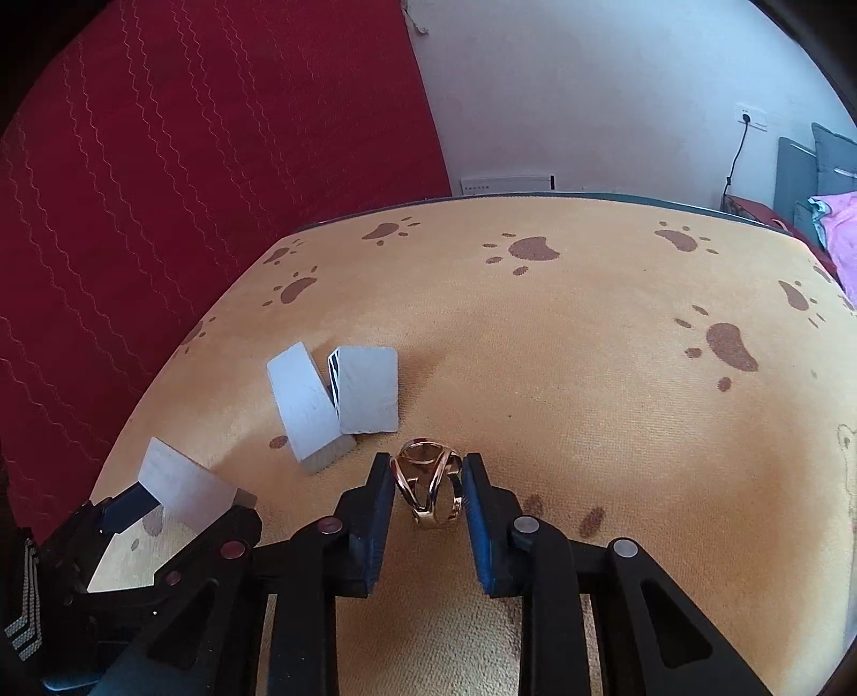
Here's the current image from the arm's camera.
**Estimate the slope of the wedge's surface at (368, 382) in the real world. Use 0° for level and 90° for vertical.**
50 degrees

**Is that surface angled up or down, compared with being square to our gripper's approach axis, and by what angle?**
21 degrees up

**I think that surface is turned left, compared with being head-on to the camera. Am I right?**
nope

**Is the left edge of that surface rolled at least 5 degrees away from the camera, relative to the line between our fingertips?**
nope

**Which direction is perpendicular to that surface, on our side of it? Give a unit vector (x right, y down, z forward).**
[0.38, -0.17, -0.91]

